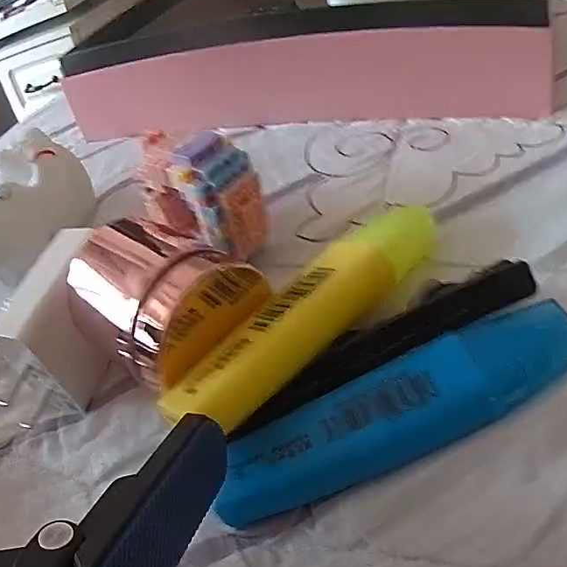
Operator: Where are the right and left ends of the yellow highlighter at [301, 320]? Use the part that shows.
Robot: [425, 207] and [181, 435]
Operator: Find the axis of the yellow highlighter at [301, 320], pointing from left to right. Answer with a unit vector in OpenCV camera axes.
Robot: [0.67, -0.56, 0.48]
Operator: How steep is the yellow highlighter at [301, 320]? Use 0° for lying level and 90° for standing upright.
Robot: 6°
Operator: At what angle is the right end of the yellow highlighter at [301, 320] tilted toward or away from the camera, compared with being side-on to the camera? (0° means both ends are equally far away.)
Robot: 31° away
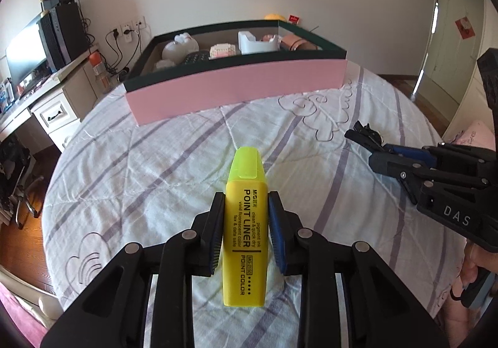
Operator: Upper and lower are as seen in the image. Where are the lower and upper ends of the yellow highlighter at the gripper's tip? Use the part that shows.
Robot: [244, 307] and [247, 146]
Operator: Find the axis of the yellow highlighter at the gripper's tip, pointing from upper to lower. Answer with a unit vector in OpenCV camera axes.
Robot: [-0.01, 0.92, -0.39]
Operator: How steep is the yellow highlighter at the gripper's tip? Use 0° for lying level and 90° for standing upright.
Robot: 12°
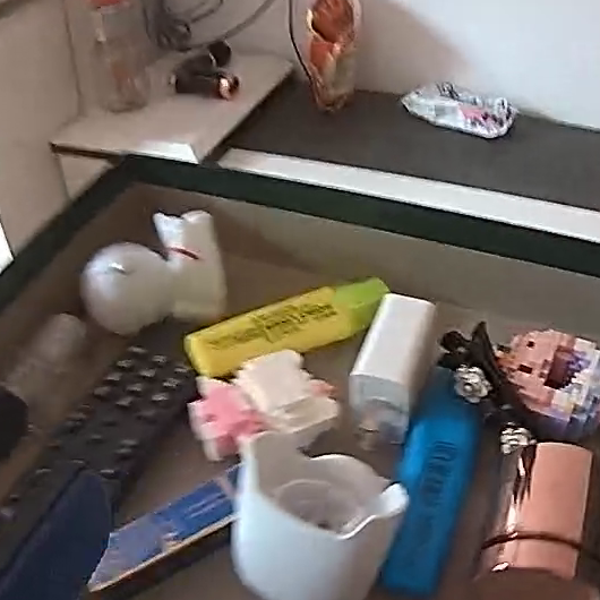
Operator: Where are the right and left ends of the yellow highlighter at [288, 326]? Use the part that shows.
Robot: [389, 296] and [187, 356]
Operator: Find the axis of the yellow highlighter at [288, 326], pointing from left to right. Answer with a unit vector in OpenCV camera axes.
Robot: [0.86, -0.24, 0.45]
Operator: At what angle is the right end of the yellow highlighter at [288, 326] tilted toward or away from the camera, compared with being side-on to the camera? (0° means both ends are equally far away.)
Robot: 26° away
